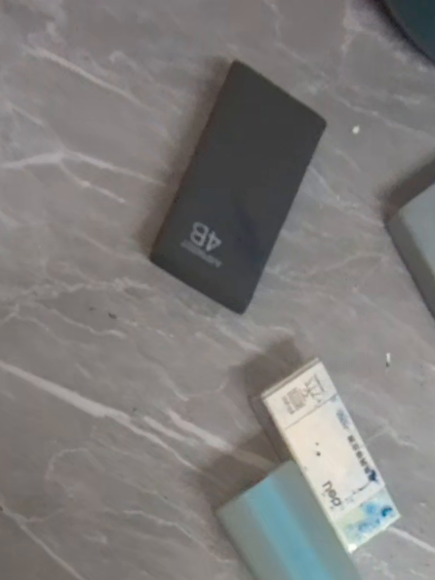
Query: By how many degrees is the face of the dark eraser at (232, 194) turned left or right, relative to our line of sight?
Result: 12° right
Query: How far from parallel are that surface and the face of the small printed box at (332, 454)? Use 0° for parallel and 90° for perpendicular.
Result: 2°
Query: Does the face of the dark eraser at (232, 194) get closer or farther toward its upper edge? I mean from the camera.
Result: farther
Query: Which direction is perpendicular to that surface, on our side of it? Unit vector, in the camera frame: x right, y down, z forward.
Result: x=0.18, y=-0.29, z=-0.94
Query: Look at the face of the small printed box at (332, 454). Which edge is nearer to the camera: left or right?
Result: the left edge
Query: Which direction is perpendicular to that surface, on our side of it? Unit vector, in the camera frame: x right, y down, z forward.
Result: x=0.15, y=-0.27, z=-0.95
